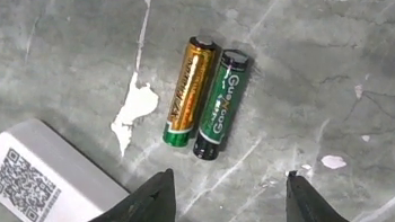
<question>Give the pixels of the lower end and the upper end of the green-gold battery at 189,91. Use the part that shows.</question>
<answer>173,146 and 205,37</answer>
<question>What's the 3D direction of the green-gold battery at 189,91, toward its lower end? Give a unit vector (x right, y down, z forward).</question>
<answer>x=-0.27, y=0.88, z=0.40</answer>
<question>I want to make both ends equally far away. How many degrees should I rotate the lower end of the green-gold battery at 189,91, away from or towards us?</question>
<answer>Turn it towards us by 22 degrees</answer>
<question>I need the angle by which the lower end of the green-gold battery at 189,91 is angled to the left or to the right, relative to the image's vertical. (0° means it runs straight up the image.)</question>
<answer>To the left by 16 degrees</answer>
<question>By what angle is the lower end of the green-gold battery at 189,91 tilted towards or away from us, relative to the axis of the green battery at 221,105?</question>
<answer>0 degrees</answer>
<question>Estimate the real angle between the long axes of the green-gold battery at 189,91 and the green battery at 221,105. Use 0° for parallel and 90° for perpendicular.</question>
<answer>1 degree</answer>
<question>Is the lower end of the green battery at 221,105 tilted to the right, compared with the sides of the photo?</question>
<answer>No</answer>
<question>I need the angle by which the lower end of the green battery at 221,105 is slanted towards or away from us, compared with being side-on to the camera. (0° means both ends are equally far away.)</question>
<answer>Away from us by 22 degrees</answer>
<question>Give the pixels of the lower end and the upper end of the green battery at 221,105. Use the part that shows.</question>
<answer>202,159 and 240,51</answer>
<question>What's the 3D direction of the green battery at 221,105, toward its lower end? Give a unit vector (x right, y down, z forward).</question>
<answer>x=-0.29, y=0.87, z=0.39</answer>
